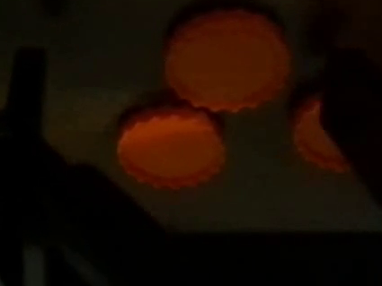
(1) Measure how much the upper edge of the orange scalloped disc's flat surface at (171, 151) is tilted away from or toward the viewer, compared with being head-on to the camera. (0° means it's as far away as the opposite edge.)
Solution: 47° toward.
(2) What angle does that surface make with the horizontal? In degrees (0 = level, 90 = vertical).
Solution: 5°.
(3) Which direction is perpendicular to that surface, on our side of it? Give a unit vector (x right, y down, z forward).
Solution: [0.02, 0.72, -0.69]
